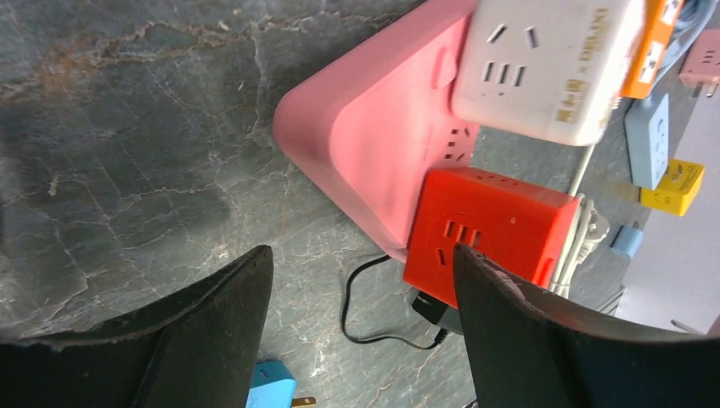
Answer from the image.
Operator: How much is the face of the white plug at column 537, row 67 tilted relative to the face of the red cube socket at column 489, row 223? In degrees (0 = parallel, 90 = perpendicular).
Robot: 8°
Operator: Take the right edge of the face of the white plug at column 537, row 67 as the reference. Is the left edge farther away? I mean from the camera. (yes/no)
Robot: Yes
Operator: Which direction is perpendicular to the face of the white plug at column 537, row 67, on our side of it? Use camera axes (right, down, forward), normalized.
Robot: (-0.62, 0.12, -0.78)
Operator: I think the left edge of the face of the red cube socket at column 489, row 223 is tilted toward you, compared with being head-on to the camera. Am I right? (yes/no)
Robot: No
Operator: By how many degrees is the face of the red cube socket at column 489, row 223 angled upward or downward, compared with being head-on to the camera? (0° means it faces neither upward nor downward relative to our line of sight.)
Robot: 2° downward
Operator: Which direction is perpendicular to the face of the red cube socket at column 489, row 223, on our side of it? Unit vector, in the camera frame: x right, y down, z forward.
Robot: (-0.58, 0.00, -0.82)
